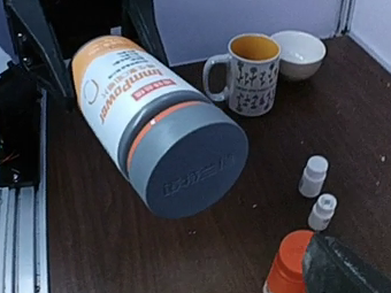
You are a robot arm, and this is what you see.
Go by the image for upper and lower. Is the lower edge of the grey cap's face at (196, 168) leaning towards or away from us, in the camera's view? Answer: Away.
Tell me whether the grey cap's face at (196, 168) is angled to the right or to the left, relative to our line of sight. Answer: Right.
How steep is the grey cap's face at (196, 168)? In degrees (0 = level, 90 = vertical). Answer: 84 deg.
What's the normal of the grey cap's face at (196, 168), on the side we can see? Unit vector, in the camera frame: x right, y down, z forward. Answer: [0.54, 0.55, -0.64]
